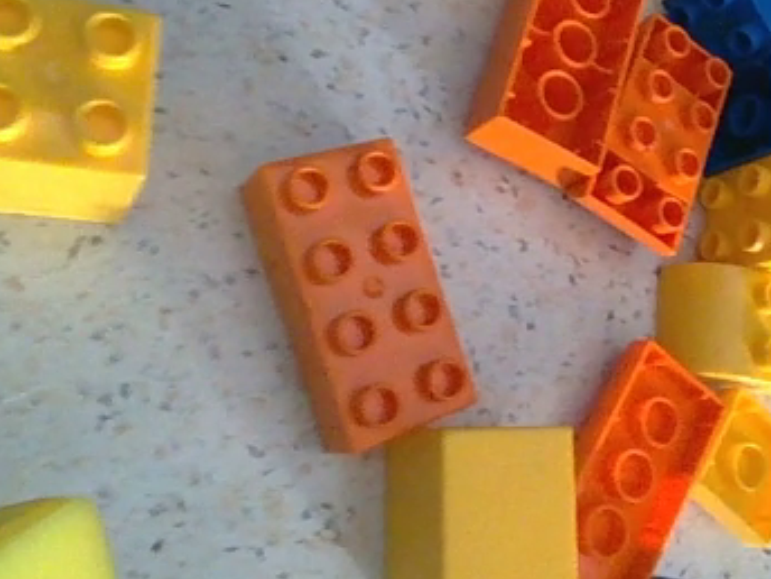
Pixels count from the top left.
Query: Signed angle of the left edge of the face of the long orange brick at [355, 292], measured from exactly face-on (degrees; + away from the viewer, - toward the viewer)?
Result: -17
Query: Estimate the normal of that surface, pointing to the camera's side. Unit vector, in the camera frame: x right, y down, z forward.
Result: (0.33, -0.11, -0.94)
